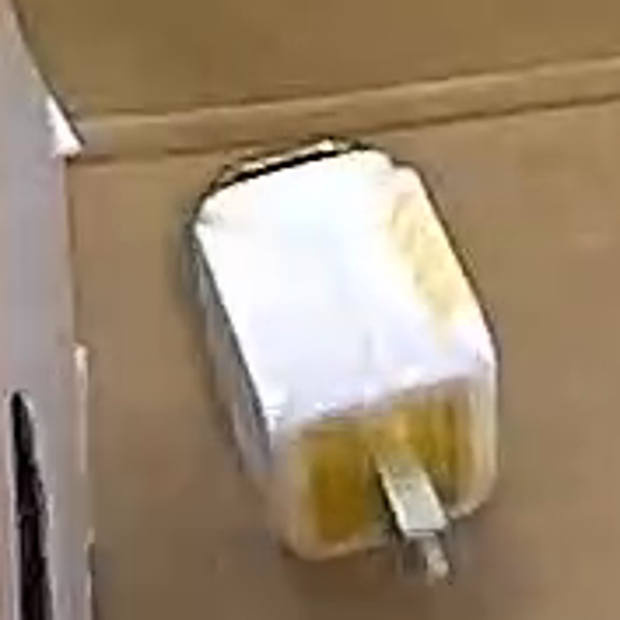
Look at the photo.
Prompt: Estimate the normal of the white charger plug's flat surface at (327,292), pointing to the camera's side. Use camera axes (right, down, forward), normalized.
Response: [-0.05, -0.55, -0.83]

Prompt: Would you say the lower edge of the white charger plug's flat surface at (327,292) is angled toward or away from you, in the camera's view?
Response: Toward

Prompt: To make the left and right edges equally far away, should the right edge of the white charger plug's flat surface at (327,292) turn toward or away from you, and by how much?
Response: Turn it 3° away from me

